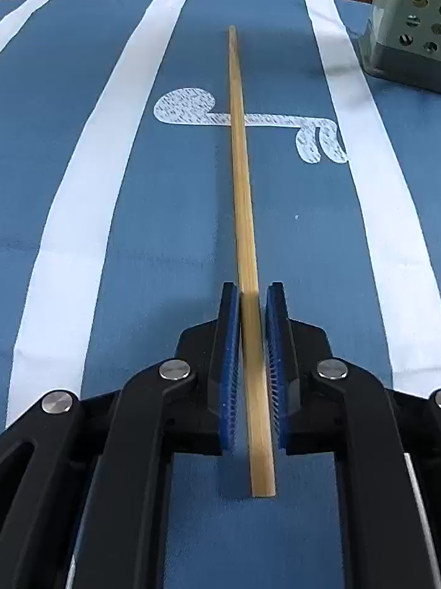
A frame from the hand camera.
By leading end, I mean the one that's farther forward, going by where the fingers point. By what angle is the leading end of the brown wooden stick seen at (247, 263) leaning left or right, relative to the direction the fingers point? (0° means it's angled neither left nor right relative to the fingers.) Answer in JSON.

{"direction": "left", "degrees": 5}

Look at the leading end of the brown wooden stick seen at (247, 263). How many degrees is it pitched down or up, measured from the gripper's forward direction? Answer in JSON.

{"direction": "up", "degrees": 34}

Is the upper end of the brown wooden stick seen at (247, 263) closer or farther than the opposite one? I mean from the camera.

farther

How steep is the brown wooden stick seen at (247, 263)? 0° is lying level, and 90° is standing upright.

2°

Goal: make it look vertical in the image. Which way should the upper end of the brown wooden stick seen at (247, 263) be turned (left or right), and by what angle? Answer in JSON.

{"turn": "right", "degrees": 4}

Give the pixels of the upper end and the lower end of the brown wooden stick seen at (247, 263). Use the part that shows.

(231, 25) and (265, 497)

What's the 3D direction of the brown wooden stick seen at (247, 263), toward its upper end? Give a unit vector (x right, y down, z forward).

x=-0.02, y=-0.89, z=0.45

